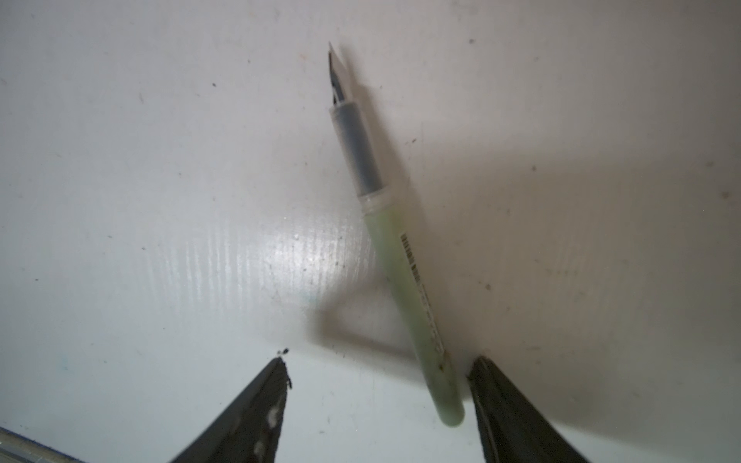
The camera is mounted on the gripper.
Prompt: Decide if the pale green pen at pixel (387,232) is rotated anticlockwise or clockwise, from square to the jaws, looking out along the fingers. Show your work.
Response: Ends: upper (322,49); lower (457,426)
Axis, lower to upper (right, down, forward): (-0.36, -0.92, -0.18)
Fingers: (0.02, -0.47, 0.88)
Result: Anticlockwise.

